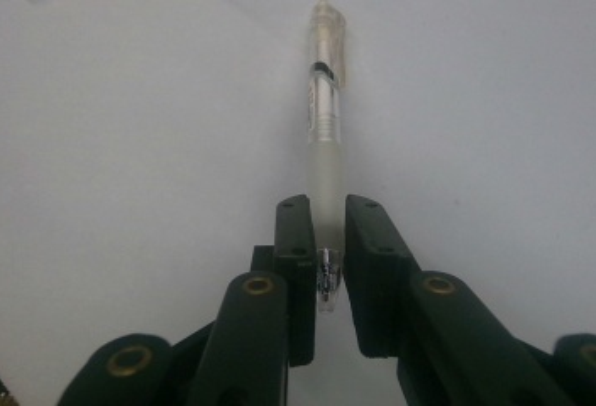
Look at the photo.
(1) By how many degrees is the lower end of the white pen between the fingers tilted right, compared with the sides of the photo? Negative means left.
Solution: 1
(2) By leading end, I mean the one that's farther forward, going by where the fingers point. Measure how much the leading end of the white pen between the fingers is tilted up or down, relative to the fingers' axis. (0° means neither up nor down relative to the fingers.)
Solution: Up by 41 degrees
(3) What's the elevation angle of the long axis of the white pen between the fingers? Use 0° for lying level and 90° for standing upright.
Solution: 12 degrees
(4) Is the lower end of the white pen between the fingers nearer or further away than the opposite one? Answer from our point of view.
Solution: Nearer
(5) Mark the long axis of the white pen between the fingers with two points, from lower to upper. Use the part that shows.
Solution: <329, 310> and <324, 0>
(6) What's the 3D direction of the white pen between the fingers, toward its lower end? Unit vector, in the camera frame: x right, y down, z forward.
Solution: (-0.03, 0.85, -0.52)
